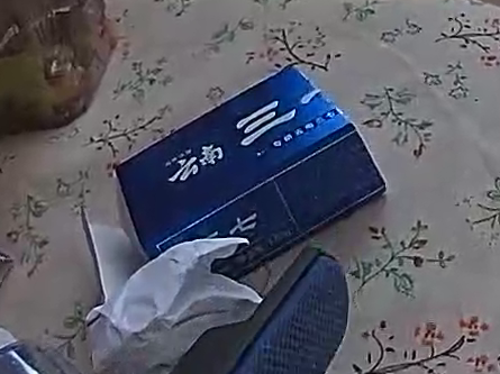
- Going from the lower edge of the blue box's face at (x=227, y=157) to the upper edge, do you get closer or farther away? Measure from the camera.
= farther away
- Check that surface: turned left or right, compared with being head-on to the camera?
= left
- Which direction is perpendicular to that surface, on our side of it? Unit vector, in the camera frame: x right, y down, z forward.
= x=-0.35, y=-0.62, z=-0.70
